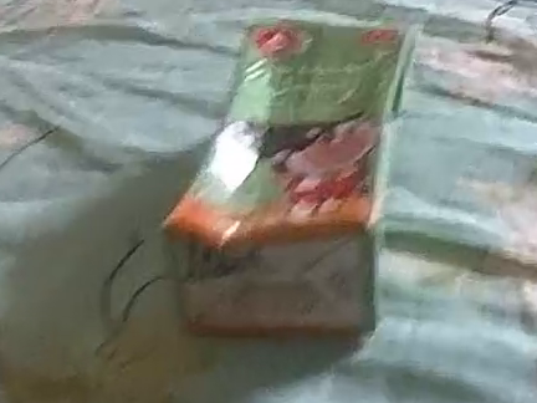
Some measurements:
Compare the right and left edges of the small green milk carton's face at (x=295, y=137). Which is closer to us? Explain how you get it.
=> Normal (right, down, forward): (-0.21, -0.72, -0.66)
Result: Right.
